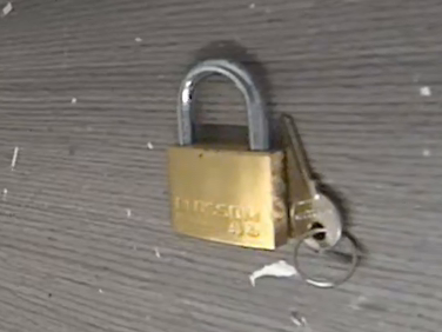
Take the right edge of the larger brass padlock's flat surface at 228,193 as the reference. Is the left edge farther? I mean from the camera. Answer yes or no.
yes
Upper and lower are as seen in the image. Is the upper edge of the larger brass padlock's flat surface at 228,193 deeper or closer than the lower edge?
closer
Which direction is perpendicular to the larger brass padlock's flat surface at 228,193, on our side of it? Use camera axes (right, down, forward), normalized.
[-0.57, 0.20, -0.80]
